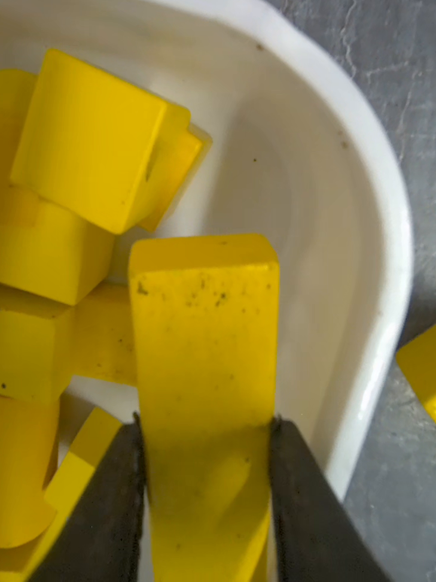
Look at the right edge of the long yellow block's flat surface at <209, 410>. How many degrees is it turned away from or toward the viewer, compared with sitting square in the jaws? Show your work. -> Normal (right, down, forward): (0.06, 0.44, -0.90)
Line between the fingertips: (1.00, -0.01, 0.04)
Result: Away by 1°.
